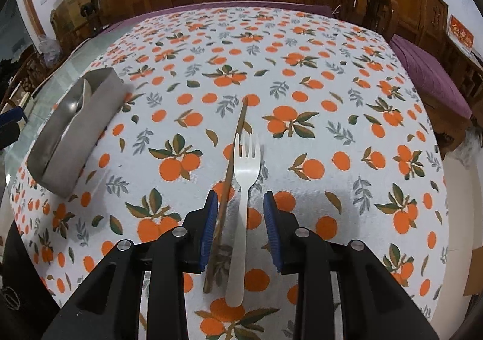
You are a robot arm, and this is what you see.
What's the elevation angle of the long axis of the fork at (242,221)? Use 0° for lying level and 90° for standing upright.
0°.
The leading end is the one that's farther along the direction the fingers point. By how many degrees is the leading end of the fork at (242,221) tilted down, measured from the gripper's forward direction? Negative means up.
-45
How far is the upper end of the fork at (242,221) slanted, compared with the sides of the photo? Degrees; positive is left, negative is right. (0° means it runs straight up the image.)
-6
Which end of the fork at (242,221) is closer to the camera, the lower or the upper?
Lower.
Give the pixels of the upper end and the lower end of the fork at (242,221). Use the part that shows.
(250,134) and (233,307)
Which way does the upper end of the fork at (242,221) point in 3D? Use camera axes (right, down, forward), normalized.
(0.09, -0.90, 0.42)
